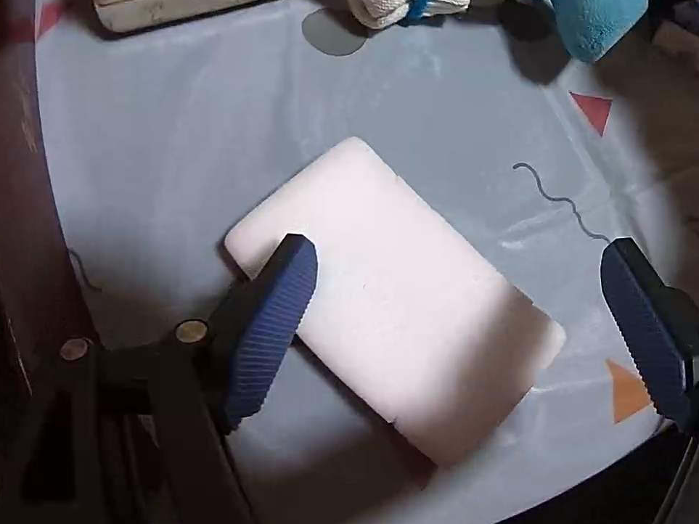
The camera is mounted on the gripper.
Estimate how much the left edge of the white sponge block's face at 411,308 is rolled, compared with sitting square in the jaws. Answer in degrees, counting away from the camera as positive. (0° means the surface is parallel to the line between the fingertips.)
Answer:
-13
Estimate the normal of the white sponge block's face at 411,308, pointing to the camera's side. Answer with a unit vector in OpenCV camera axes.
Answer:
(0.02, -0.21, -0.98)
